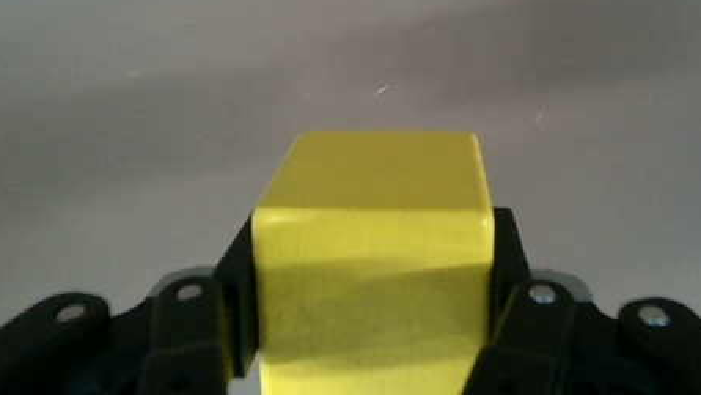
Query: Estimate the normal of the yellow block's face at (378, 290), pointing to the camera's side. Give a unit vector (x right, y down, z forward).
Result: [-0.11, 0.43, -0.89]
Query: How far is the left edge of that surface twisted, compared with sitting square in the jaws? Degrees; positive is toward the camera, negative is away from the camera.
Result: 0
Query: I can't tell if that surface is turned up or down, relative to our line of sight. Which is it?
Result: Down.
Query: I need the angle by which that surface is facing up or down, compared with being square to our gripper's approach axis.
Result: Down by 3°.
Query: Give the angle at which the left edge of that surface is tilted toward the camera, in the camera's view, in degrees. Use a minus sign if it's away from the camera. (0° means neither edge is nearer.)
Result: -4
